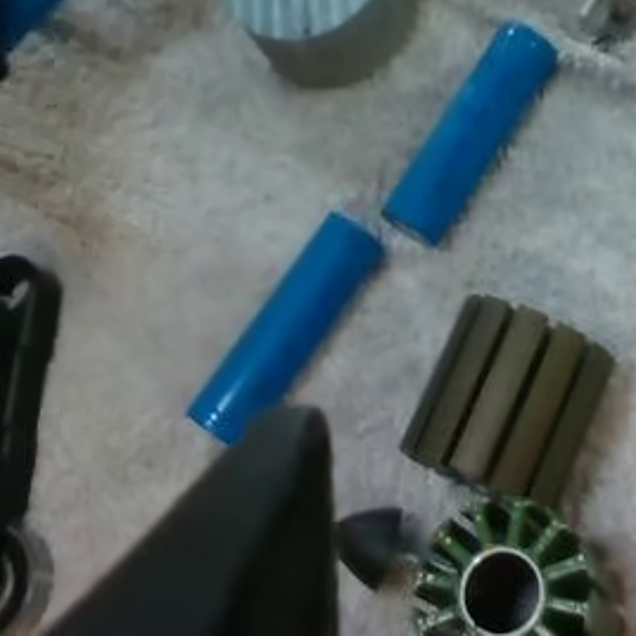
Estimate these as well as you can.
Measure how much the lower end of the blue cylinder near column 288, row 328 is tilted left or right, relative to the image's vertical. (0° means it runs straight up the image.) left by 35 degrees
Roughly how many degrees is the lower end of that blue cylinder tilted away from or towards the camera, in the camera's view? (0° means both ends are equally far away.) towards by 2 degrees
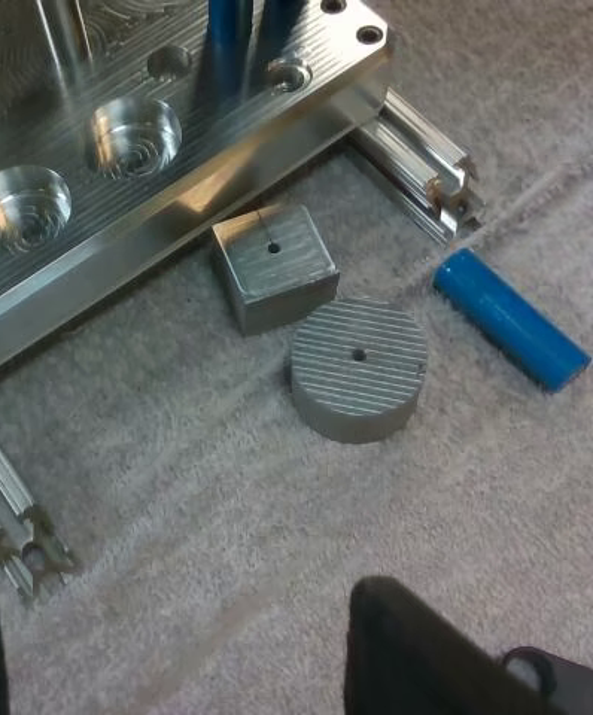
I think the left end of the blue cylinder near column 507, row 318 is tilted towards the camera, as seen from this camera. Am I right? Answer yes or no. no
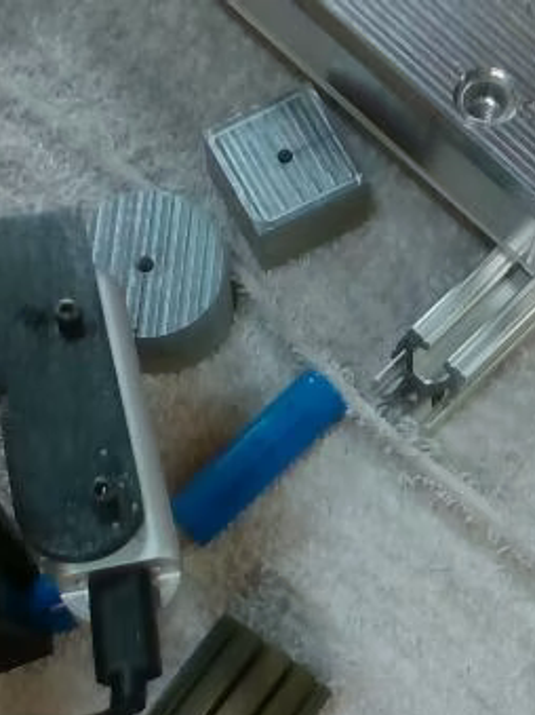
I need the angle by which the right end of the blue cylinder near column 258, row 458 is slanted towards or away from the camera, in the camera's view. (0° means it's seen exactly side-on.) away by 10 degrees
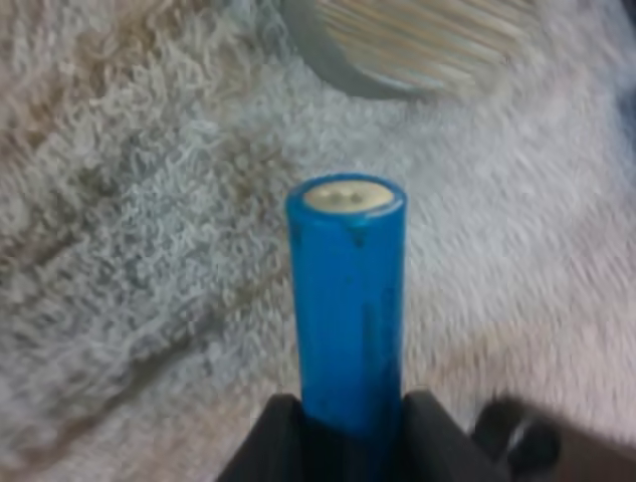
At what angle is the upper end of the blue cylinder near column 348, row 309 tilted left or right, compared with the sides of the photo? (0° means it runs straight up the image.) left by 4 degrees
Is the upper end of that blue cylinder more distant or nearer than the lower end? nearer
